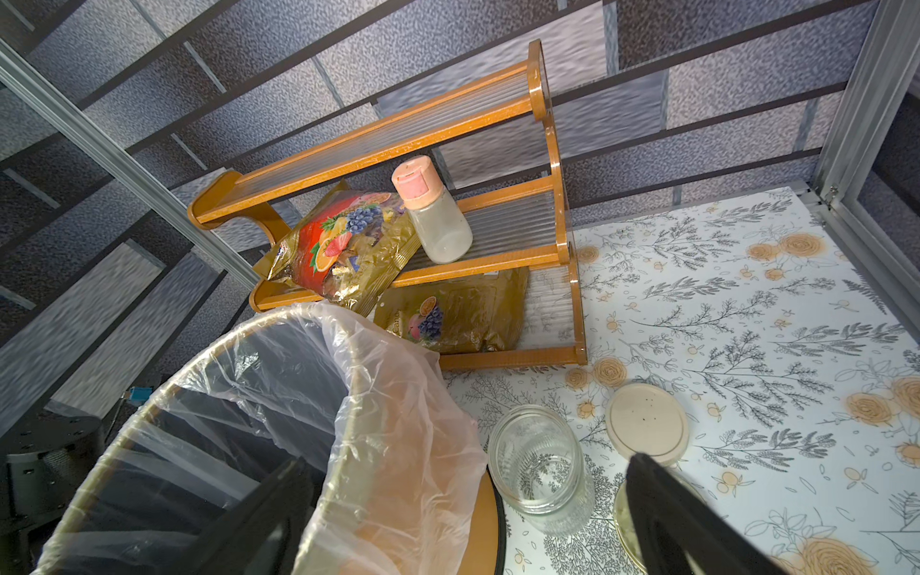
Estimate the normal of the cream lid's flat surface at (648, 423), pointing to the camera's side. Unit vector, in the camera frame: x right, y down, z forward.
(-0.40, -0.64, -0.66)
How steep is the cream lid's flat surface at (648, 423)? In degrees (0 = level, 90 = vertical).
3 deg
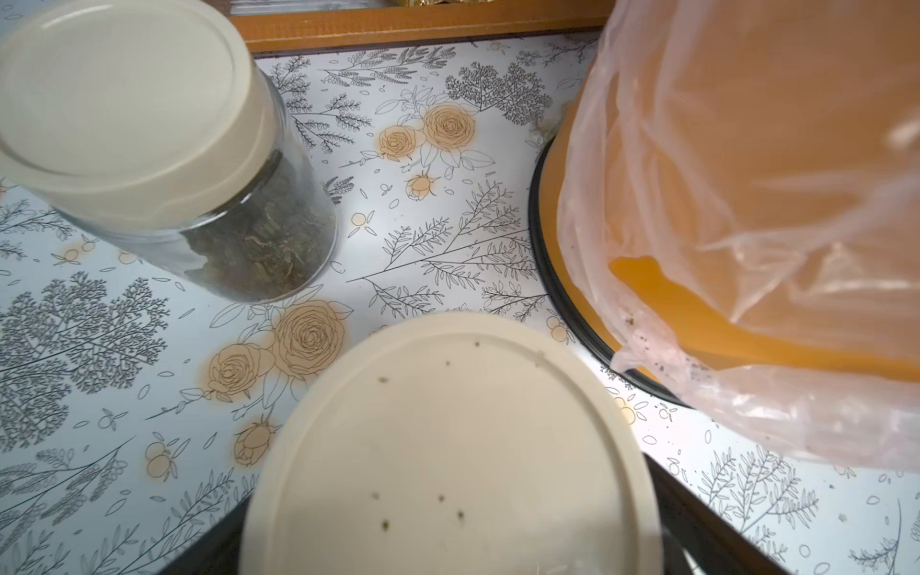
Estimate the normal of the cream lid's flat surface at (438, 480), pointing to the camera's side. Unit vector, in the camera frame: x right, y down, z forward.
(0.04, -0.24, -0.97)
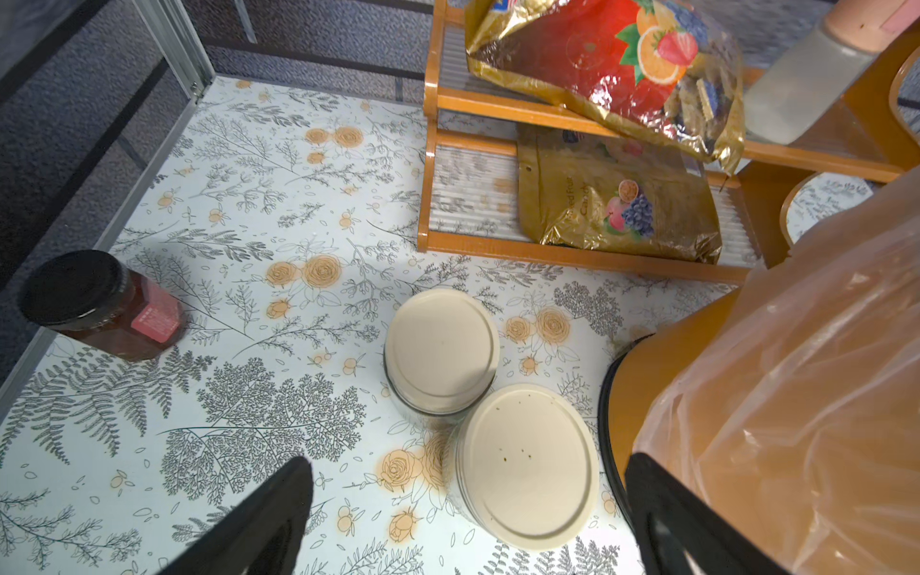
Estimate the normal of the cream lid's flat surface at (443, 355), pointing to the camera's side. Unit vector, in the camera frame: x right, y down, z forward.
(0.15, -0.48, -0.87)
